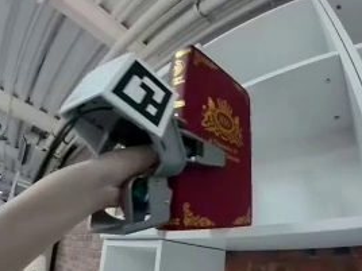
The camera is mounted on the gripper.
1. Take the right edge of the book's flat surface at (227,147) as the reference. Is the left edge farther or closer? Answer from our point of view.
closer
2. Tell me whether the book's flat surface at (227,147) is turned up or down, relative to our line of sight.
up
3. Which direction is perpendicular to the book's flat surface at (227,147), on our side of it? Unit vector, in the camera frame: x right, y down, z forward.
x=0.62, y=-0.27, z=-0.74
